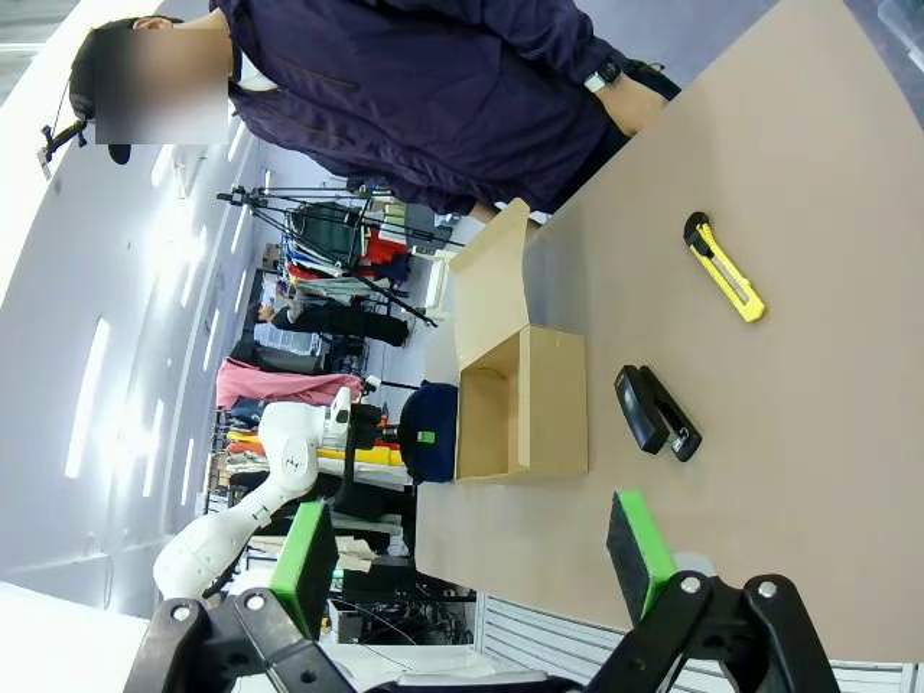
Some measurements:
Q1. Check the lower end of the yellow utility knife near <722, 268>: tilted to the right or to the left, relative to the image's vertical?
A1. right

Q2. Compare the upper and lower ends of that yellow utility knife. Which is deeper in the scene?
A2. upper

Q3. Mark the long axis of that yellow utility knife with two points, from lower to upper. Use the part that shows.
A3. <758, 318> and <683, 220>

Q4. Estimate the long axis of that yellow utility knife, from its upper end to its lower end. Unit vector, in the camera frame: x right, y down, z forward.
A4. [0.17, 0.72, -0.67]

